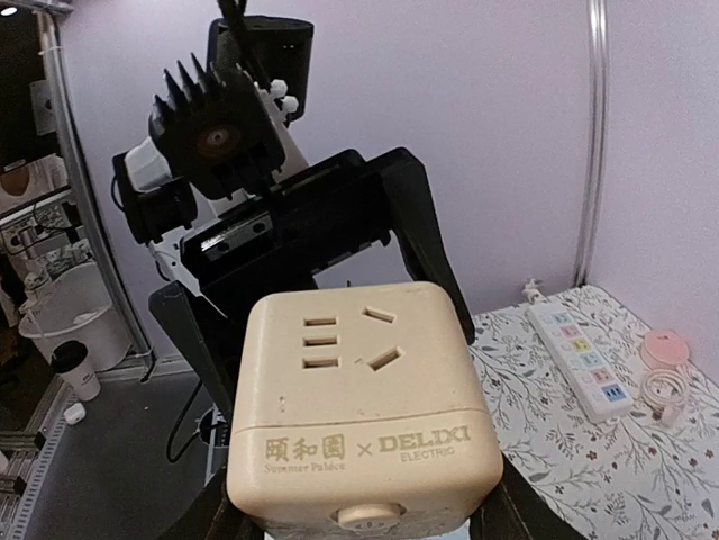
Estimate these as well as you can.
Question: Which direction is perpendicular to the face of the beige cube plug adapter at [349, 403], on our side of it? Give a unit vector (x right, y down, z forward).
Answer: [-0.04, -0.77, -0.64]

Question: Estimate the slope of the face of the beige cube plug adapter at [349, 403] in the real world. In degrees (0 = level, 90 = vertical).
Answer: 12 degrees

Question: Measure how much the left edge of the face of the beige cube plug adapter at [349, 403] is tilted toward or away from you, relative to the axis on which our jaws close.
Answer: 1 degree away

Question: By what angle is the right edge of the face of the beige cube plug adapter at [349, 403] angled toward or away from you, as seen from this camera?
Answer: 4 degrees toward

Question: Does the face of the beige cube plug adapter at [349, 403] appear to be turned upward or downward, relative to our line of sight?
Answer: up

